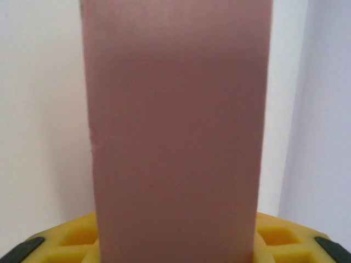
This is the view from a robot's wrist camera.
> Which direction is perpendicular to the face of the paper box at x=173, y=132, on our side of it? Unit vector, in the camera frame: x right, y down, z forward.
x=0.06, y=0.17, z=-0.98
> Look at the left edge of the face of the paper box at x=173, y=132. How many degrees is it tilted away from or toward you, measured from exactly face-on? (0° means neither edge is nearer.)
toward by 3 degrees
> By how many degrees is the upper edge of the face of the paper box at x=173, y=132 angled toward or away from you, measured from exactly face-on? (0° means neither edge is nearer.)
toward by 10 degrees
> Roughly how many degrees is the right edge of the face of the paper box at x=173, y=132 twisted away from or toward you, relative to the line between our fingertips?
away by 4 degrees
